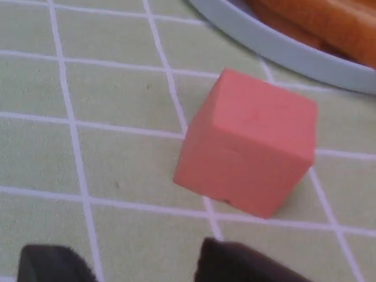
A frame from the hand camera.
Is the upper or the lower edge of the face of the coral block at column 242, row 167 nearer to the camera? upper
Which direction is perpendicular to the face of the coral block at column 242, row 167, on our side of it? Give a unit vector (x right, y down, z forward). (-0.16, 0.64, -0.75)
